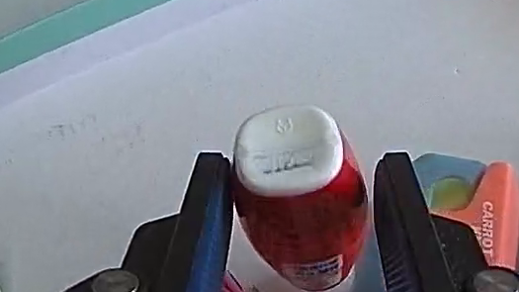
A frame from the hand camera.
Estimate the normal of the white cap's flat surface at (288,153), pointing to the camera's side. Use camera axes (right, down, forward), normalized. x=-0.18, y=-0.50, z=-0.84
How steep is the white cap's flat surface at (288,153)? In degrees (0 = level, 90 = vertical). 10°
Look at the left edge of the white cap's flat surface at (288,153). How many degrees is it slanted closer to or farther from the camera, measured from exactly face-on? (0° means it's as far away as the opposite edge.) farther by 10°
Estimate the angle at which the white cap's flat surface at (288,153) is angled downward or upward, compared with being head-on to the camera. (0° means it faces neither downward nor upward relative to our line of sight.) up by 30°
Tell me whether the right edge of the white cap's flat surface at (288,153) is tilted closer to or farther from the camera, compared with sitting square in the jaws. closer
